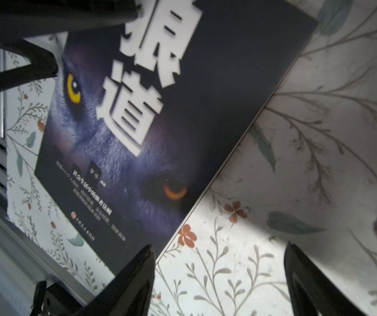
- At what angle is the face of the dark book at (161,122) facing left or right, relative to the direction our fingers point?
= 20 degrees left
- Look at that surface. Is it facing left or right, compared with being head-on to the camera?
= left
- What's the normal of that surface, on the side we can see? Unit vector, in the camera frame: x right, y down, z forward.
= [-0.51, 0.19, -0.84]
